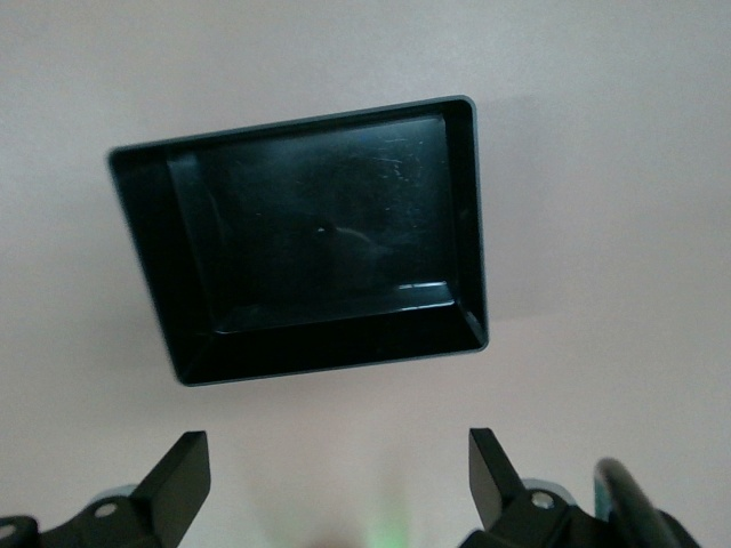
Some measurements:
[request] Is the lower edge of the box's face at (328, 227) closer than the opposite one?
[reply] no
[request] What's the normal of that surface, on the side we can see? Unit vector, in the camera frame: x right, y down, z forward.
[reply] [0.00, 0.32, -0.95]
